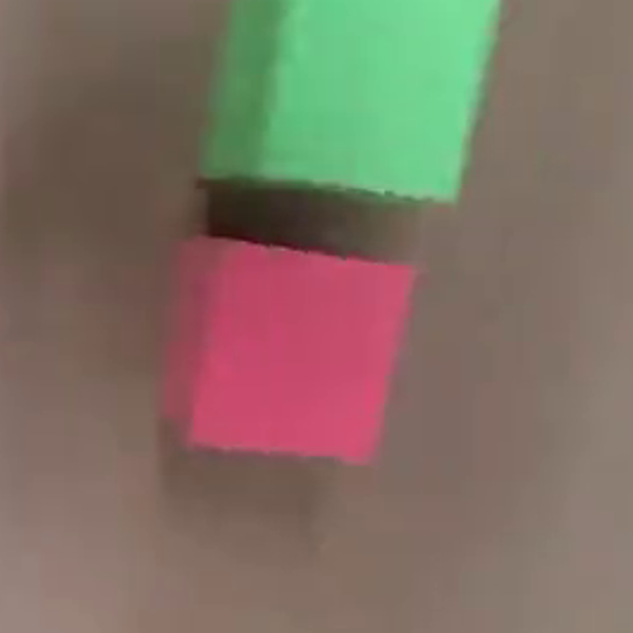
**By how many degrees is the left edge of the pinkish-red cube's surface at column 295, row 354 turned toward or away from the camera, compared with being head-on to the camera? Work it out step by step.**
Normal (right, down, forward): [0.36, 0.11, -0.93]
Result: 20 degrees toward the camera

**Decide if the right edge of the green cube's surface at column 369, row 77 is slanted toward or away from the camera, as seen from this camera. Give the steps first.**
Normal (right, down, forward): [0.36, 0.11, -0.93]
Result: Away from the camera

